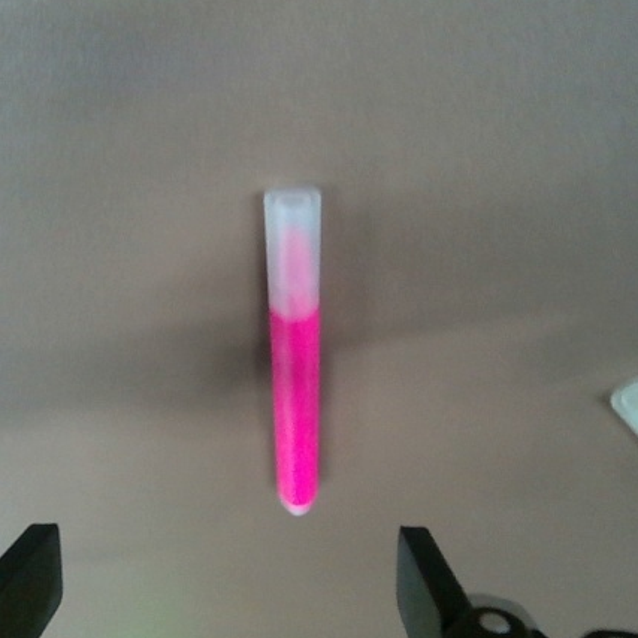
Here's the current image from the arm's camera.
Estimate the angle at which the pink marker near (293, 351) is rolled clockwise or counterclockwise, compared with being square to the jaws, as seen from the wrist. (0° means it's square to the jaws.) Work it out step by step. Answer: Ends: lower (298, 514); upper (289, 189)
Axis, upper to lower (right, down, forward): (0.00, 0.83, 0.55)
Fingers: (-0.09, -0.04, 0.99)
Result: 2° CCW
